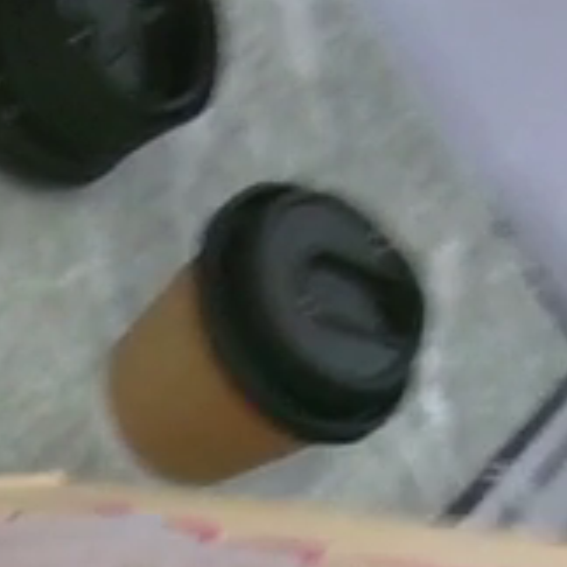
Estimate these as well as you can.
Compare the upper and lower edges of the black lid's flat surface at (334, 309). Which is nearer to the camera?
lower
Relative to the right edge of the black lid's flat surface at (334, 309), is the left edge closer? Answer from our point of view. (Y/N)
Y
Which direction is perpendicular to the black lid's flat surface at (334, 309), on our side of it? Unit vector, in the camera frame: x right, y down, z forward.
(0.59, -0.47, -0.65)
